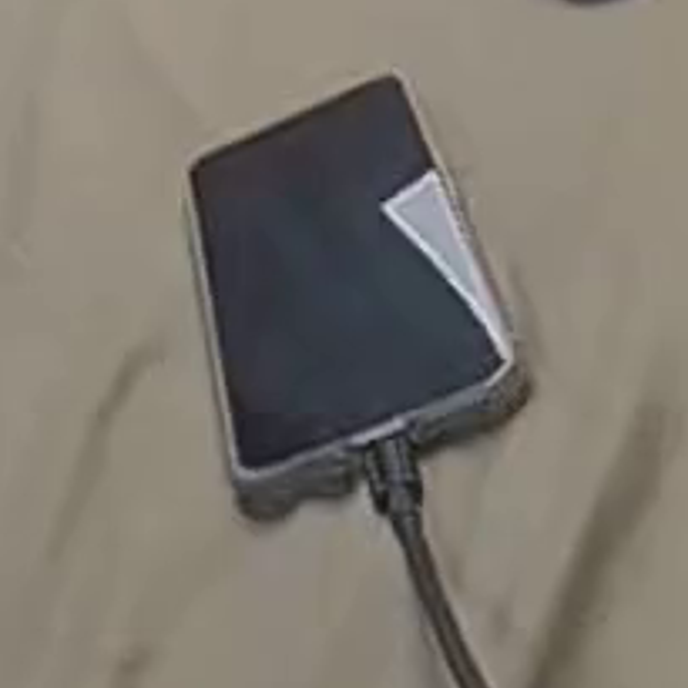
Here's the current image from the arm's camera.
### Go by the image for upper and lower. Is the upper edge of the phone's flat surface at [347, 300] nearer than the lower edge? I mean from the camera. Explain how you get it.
Normal (right, down, forward): (-0.33, -0.75, -0.57)
Result: no

